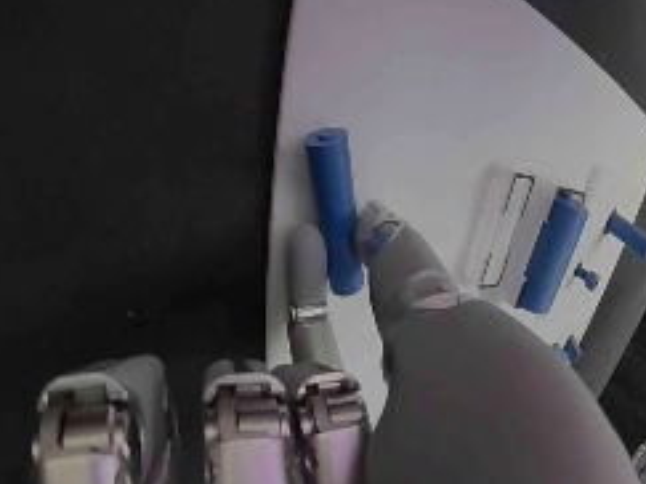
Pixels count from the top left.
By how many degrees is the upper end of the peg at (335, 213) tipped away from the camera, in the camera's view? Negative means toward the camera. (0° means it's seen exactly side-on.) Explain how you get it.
Ends: upper (324, 128); lower (348, 296)
Axis, lower to upper (right, down, forward): [-0.19, -0.86, -0.47]
Result: -26
